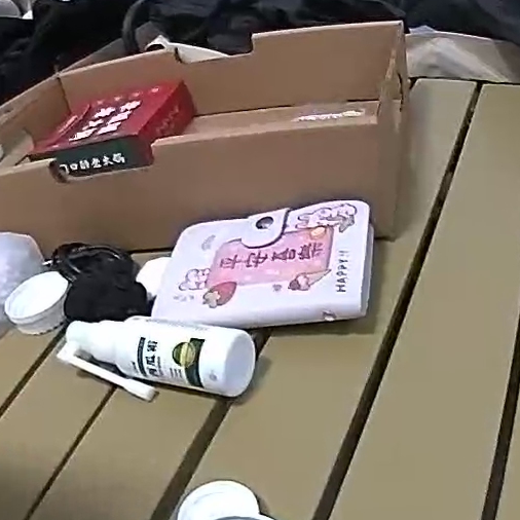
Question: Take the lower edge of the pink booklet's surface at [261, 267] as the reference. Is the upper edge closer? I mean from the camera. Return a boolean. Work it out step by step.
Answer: Normal (right, down, forward): x=-0.32, y=-0.71, z=-0.63
Result: False

